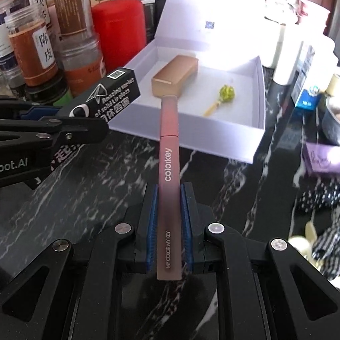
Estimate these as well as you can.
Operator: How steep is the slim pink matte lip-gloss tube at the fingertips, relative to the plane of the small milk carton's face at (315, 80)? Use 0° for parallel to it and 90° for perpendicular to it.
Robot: 71 degrees.
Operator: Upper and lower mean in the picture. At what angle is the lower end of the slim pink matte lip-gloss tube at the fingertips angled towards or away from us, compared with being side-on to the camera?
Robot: Towards us by 21 degrees.
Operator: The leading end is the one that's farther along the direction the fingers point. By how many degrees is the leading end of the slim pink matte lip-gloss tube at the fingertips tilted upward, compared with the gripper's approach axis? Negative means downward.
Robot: 43
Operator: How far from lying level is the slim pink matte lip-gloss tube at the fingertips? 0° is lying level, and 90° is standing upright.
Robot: 10 degrees.
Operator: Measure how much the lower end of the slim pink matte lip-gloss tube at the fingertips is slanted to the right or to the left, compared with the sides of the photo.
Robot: 0 degrees.
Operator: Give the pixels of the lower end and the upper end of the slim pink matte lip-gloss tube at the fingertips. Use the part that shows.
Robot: (169, 280) and (168, 95)
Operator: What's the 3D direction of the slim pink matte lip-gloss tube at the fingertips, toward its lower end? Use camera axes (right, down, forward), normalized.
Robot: [0.01, 0.93, -0.38]
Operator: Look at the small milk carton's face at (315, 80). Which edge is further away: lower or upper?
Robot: The lower edge.
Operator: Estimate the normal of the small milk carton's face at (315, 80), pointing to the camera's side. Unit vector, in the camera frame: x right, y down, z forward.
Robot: [-0.26, 0.80, -0.54]
